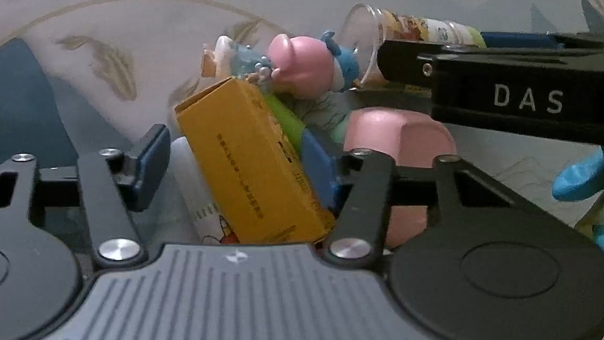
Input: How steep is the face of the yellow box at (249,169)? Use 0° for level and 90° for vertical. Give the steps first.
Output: Normal (right, down, forward): (-0.15, 0.02, -0.99)
Up: (0.34, -0.26, -0.90)
Result: 33 degrees.
